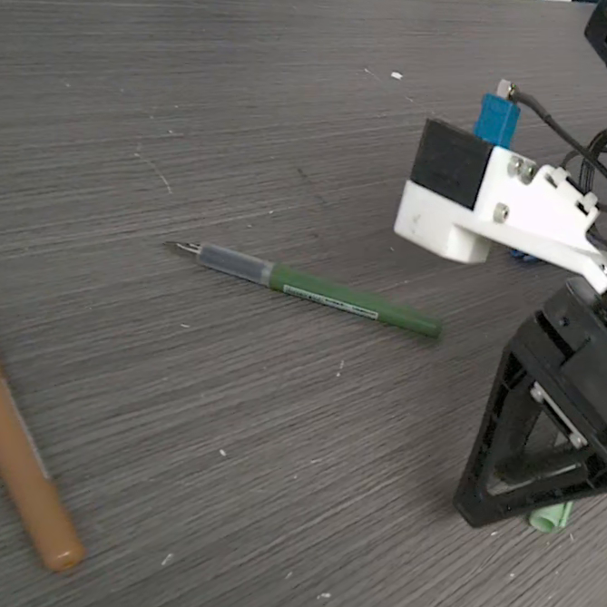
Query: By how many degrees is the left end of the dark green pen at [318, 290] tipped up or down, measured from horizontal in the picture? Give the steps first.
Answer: Ends: left [168, 242]; right [441, 329]
Result: 18° up.
